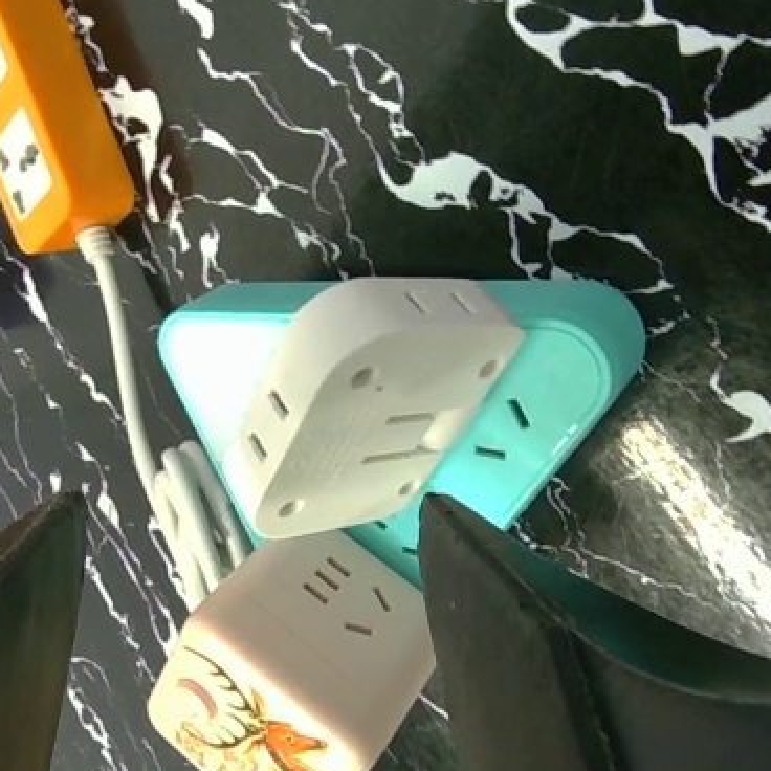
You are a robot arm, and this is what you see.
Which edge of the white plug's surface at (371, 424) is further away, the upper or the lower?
Lower.
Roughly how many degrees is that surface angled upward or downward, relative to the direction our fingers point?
Down by 1°.
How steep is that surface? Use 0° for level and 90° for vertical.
76°.
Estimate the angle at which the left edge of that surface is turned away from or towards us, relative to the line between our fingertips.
Towards by 26°.
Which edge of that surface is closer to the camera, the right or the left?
Left.
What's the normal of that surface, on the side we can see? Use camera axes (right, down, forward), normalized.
[0.52, 0.68, -0.52]
